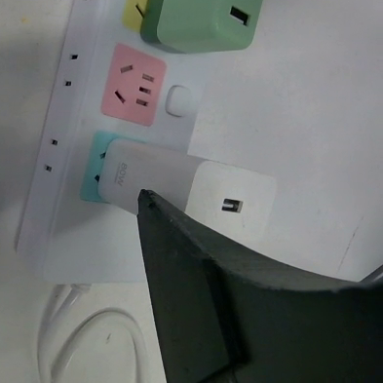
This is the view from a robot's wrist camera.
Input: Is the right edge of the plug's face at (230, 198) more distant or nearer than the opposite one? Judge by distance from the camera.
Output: More distant
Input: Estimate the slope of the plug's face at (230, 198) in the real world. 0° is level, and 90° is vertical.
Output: 2°
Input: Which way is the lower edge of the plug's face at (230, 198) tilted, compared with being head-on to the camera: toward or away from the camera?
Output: Away from the camera
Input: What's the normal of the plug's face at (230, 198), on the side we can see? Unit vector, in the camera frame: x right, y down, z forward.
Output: x=0.70, y=0.25, z=-0.67
